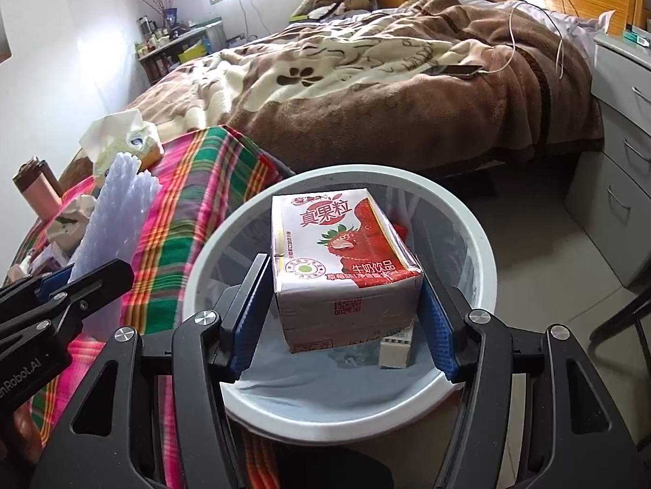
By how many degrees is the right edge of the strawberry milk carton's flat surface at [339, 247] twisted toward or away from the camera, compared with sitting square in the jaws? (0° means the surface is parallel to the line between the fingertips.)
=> 0 deg
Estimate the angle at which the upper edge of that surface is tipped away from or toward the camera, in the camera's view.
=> away from the camera by 47 deg
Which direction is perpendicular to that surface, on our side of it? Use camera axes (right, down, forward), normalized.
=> (-0.02, -0.74, -0.67)
